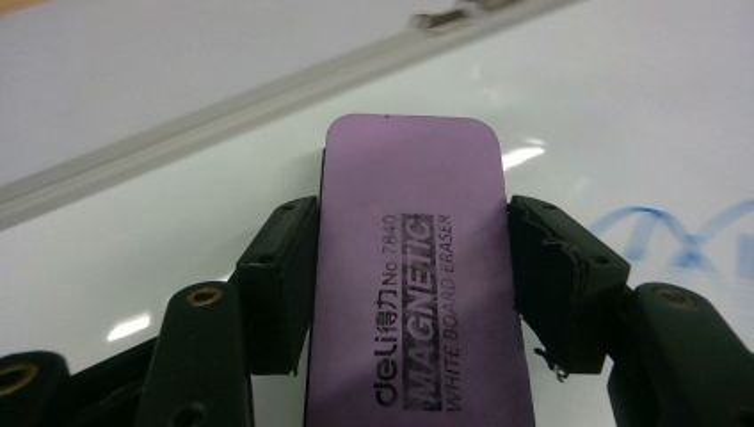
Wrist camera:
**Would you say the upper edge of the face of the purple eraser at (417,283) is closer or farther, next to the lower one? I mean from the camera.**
farther

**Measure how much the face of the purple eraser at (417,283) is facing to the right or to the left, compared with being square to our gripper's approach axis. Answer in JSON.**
{"direction": "right", "degrees": 3}

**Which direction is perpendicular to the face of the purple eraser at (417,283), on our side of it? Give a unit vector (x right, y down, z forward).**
[0.04, -0.42, -0.91]

